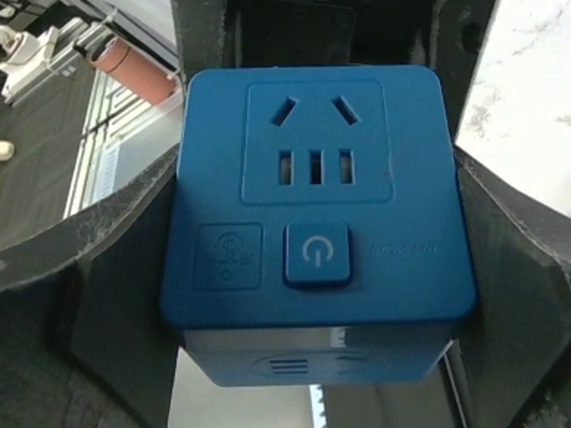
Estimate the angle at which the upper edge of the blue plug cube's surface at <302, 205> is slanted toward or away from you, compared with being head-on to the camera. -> away by 24°
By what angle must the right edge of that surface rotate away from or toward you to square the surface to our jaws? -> 0°
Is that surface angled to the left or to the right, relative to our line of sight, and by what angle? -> left by 2°
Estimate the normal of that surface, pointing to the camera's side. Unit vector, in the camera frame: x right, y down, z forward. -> (-0.05, -0.39, -0.92)
